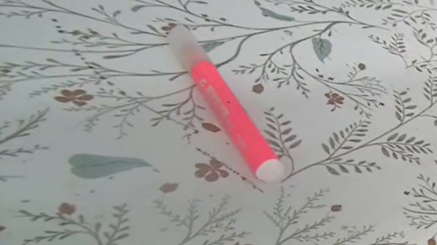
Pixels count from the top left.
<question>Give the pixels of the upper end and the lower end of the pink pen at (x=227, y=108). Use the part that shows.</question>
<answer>(x=171, y=26) and (x=277, y=182)</answer>
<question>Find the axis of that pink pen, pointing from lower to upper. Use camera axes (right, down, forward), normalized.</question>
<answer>x=-0.33, y=-0.61, z=0.71</answer>
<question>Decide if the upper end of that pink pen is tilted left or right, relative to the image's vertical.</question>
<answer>left</answer>
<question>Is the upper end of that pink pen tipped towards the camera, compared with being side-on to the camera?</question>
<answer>no</answer>
